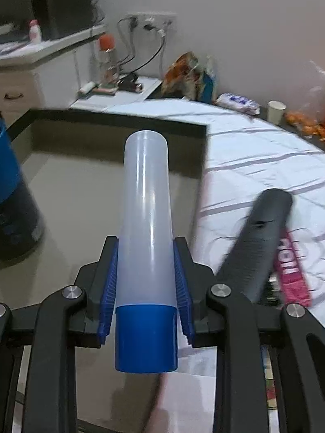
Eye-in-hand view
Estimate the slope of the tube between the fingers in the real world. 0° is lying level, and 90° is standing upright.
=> 5°
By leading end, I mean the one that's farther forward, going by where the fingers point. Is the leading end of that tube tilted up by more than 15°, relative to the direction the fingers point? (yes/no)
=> yes
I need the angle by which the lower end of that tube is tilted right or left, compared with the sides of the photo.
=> 0°
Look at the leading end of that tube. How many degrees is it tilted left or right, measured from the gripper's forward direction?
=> right by 1°
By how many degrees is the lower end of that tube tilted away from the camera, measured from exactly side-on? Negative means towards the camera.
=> -32
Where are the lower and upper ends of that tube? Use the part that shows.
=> (146, 373) and (147, 130)
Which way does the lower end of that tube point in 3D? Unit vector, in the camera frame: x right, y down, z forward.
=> (0.04, 0.84, -0.54)
